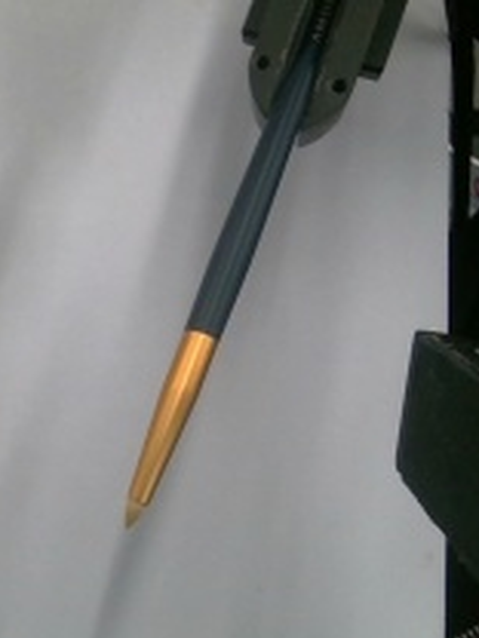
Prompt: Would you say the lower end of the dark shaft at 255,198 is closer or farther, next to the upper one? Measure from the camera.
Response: Closer.

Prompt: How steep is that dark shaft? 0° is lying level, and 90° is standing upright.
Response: 17°.

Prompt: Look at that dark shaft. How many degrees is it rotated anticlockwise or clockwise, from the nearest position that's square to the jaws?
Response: 24° clockwise.

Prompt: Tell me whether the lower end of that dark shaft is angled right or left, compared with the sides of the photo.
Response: Left.

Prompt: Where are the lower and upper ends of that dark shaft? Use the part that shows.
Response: 201,334 and 315,43

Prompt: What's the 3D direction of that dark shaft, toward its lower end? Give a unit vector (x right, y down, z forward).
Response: [-0.34, 0.90, -0.28]

